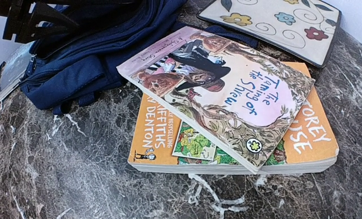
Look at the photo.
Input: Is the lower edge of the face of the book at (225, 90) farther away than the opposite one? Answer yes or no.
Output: no
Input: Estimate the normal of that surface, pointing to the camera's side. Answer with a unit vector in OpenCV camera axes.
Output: [-0.12, -0.63, -0.77]
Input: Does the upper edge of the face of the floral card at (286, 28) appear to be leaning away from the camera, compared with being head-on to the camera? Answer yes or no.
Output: yes
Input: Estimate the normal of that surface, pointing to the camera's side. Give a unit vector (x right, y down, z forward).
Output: [-0.20, -0.53, -0.82]
